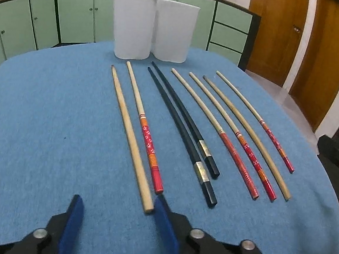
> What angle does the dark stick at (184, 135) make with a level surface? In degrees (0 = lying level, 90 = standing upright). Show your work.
Ends: upper (148, 67); lower (213, 206)
Axis, lower to upper (right, down, forward): (-0.28, -0.66, 0.69)
Up: (0.22, -0.74, -0.63)
Result: 1°
